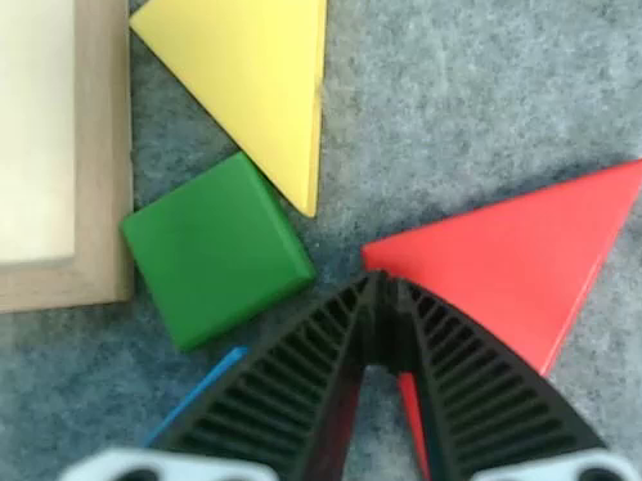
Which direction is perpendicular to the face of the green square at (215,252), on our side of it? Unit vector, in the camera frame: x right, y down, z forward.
[-0.27, -0.09, -0.96]
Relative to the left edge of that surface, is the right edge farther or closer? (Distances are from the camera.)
closer
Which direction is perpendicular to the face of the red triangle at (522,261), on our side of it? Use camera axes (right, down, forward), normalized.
[-0.29, -0.08, -0.95]
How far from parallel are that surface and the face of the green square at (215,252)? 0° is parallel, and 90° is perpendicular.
1°
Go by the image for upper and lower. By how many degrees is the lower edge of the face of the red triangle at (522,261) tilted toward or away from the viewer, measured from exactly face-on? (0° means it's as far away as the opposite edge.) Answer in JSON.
{"direction": "toward", "degrees": 2}
